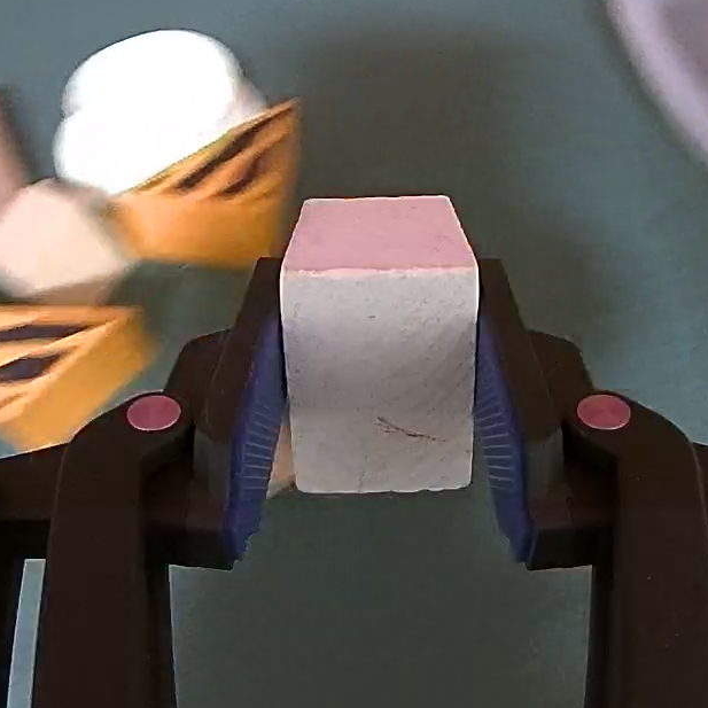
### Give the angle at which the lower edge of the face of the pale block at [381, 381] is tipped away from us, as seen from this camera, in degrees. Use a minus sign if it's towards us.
34

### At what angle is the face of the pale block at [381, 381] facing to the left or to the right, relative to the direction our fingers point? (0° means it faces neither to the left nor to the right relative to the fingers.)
1 deg to the right

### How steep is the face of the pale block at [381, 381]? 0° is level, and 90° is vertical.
54 deg

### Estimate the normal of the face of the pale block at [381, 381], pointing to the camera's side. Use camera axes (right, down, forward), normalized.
[-0.01, 0.52, -0.85]

